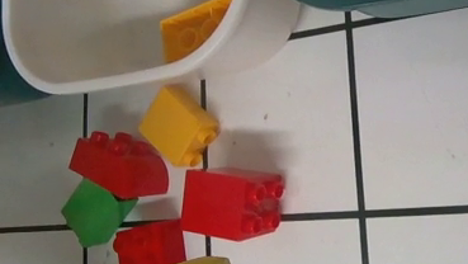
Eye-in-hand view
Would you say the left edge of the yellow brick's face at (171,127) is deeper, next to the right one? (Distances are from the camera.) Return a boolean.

True

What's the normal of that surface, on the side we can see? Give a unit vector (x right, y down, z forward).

x=-0.62, y=-0.01, z=-0.79

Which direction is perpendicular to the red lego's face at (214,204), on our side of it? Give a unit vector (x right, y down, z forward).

x=-0.60, y=-0.02, z=-0.80

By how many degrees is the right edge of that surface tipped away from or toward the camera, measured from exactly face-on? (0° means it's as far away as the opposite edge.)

Toward by 39 degrees.

